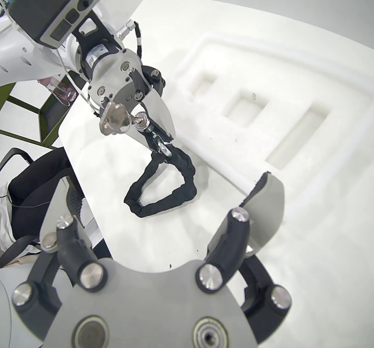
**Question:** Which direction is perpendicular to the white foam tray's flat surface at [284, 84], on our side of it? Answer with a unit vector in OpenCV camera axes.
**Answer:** x=-0.37, y=-0.14, z=-0.92

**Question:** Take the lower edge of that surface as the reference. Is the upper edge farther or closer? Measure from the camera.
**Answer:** Farther.

